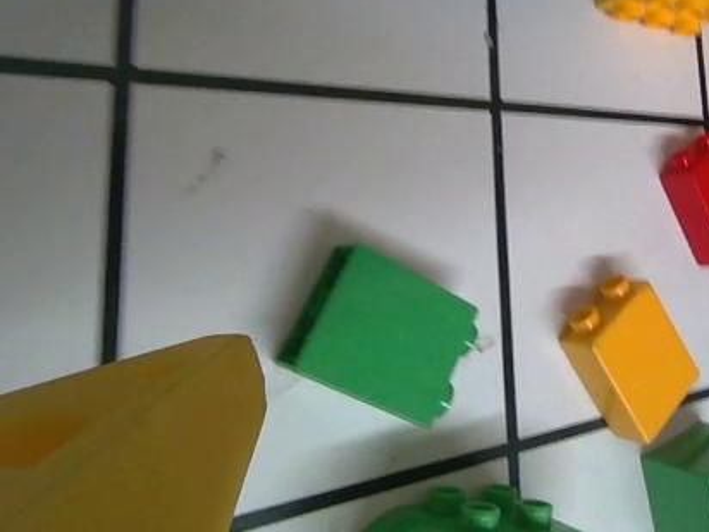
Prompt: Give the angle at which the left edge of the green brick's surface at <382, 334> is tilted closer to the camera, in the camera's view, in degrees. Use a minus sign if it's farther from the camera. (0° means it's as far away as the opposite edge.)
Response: 23

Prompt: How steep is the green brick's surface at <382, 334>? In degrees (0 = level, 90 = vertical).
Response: 1°

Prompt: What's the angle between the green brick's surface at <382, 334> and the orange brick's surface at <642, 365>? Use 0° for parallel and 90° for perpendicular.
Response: 1°

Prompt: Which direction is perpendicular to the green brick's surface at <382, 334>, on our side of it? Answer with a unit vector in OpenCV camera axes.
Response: (0.36, -0.01, -0.93)

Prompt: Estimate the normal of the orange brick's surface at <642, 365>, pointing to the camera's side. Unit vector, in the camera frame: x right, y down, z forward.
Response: (0.34, 0.01, -0.94)

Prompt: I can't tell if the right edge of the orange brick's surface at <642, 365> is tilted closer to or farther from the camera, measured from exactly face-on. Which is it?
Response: farther from the camera

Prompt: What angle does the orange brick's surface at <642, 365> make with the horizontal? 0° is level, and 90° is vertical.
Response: 1°

